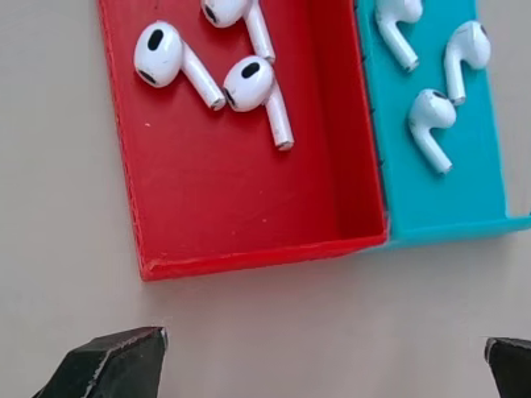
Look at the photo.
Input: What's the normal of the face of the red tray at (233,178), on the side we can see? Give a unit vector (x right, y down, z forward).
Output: [0.28, -0.25, -0.93]
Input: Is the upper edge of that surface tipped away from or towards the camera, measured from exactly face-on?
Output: Away from the camera.
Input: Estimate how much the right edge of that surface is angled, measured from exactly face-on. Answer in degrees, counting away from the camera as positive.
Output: 14
